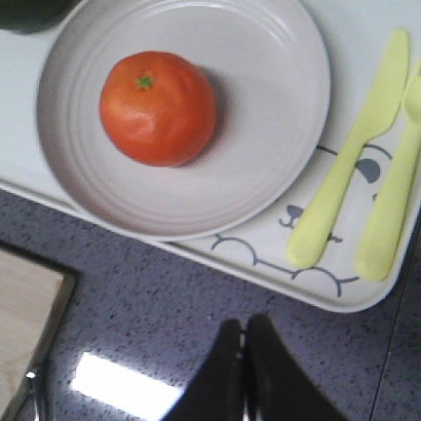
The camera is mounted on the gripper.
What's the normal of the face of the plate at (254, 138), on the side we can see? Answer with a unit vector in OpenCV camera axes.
[-0.20, -0.23, -0.95]
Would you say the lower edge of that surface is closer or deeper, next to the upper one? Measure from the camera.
closer
